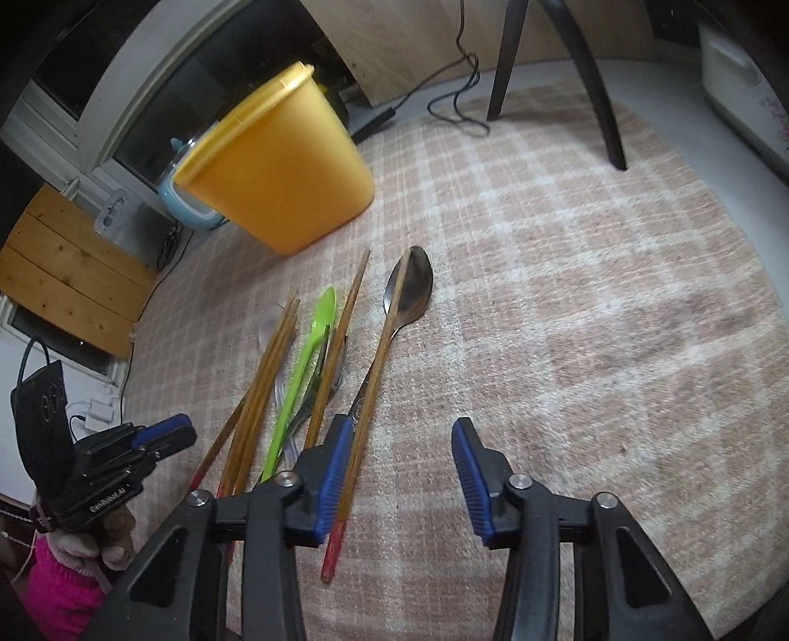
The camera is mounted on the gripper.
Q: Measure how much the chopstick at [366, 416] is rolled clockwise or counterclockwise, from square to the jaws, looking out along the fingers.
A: 15° clockwise
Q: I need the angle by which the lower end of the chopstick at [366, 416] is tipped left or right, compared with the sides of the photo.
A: 14° left
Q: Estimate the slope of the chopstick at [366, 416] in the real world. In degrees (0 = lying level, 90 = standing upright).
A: 4°
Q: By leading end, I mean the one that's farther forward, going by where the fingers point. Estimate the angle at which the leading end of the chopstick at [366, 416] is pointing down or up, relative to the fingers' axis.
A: 62° up
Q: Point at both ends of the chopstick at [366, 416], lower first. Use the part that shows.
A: [326, 582] and [409, 248]
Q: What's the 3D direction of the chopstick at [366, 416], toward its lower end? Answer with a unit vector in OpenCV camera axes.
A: x=-0.24, y=0.93, z=-0.28
